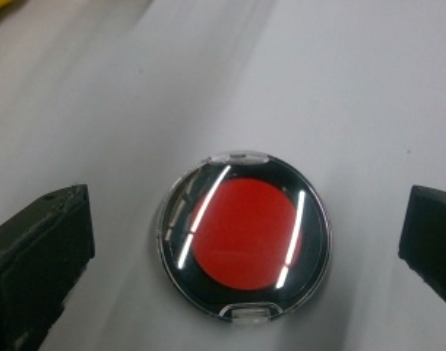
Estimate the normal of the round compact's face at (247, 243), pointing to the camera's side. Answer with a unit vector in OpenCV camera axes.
[0.02, -0.38, -0.93]
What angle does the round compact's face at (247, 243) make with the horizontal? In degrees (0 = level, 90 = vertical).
1°
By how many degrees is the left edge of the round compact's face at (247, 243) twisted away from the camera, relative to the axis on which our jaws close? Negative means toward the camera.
0
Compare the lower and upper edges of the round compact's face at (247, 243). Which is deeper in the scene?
upper
